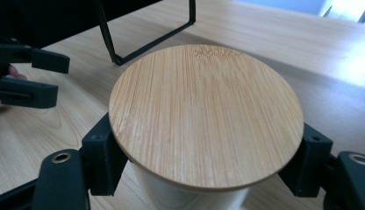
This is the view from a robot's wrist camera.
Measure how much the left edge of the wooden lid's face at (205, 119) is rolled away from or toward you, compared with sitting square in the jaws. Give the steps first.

Normal (right, down, forward): x=0.02, y=-0.66, z=-0.75
Line between the fingertips: x=1.00, y=0.01, z=0.03
Result: away by 1 degree

